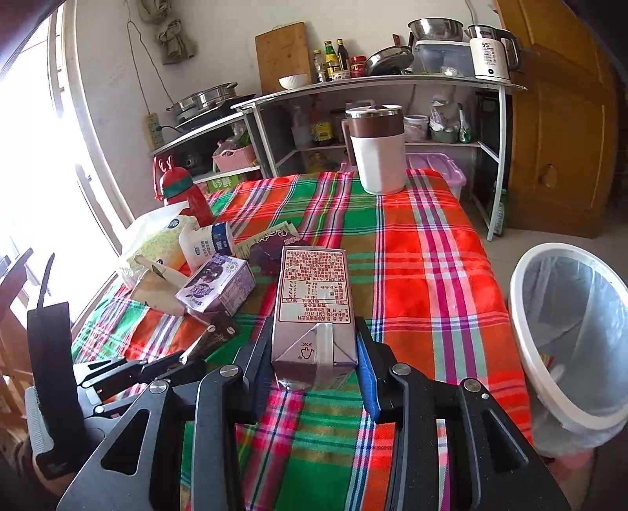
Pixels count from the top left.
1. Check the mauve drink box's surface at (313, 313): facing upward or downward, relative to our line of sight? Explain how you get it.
Normal (right, down, forward): (0.02, -0.70, -0.72)
Result: Upward.
